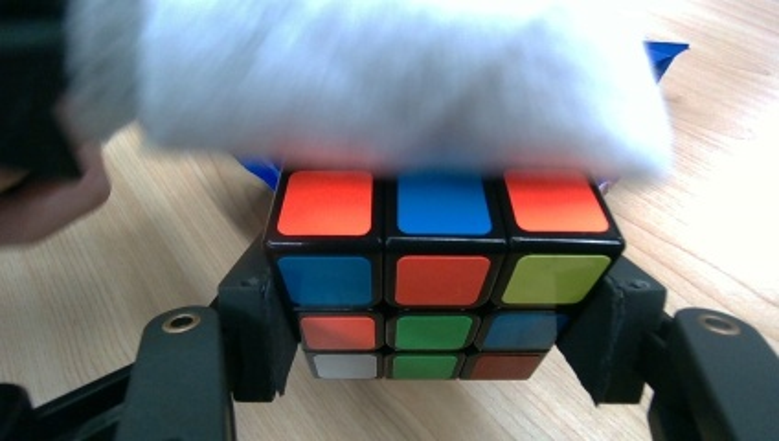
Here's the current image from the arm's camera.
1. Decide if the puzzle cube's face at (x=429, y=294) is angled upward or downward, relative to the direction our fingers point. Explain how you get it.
Normal (right, down, forward): (0.01, 0.70, -0.72)
Fingers: (-0.01, -0.30, 0.96)
Result: Down.
